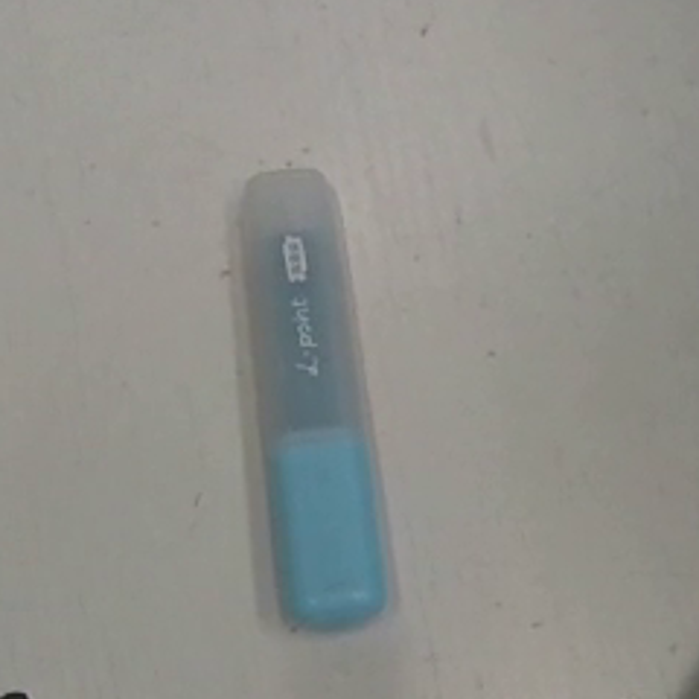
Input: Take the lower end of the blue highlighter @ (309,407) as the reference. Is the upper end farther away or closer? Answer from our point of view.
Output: farther away
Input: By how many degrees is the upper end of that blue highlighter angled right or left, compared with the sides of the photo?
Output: 8° left
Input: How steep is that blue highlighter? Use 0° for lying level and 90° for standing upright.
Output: 4°
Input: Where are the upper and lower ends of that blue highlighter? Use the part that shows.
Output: (278,171) and (339,629)
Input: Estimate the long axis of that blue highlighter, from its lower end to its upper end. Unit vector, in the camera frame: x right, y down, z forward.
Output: (-0.13, -0.87, 0.47)
